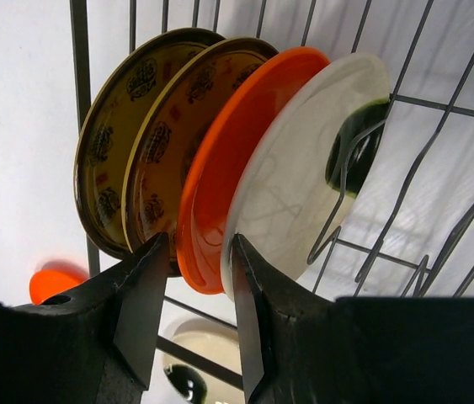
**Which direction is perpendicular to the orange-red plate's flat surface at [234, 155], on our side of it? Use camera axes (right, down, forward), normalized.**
[0.73, 0.42, -0.53]

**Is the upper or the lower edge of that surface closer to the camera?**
upper

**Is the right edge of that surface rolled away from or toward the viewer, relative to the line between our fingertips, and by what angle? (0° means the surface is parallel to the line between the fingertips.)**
44° away

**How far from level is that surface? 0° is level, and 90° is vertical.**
68°

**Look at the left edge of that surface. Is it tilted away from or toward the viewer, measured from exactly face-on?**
toward

